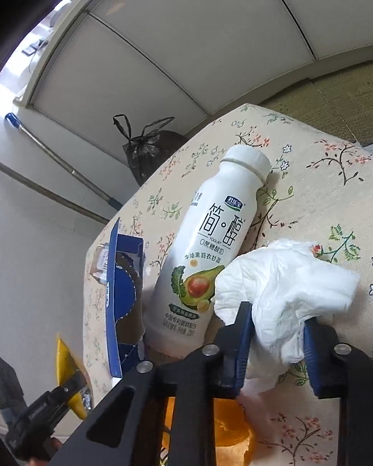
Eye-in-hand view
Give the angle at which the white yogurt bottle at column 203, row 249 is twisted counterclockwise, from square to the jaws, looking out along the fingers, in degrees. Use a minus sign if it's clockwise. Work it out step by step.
Ends: upper column 253, row 147; lower column 165, row 354
Axis, lower to upper (right, down, forward): [0.42, -0.90, 0.09]
Fingers: [0.39, -0.17, 0.91]
Result: -23
